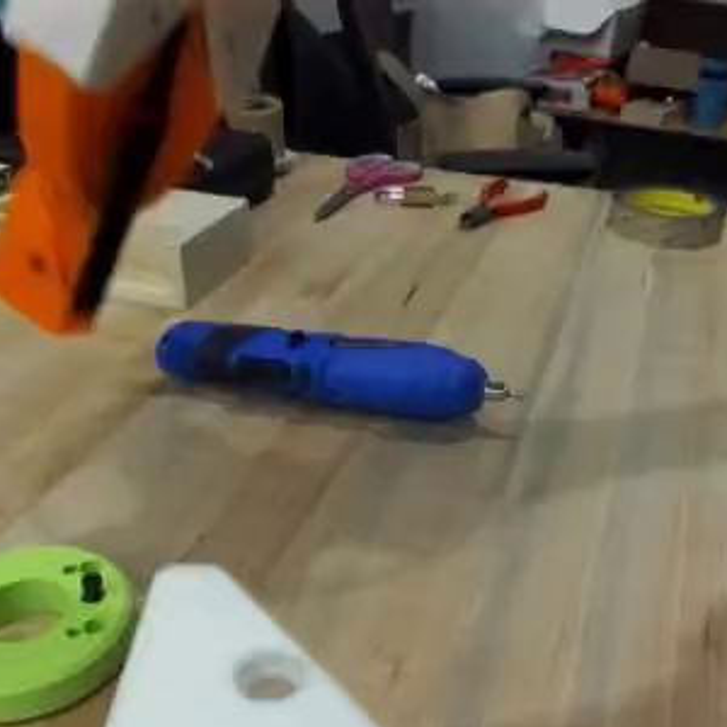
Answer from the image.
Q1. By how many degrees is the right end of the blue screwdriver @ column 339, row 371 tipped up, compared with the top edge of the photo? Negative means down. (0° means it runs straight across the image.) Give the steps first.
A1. Ends: right column 517, row 396; left column 156, row 346
Result: -8

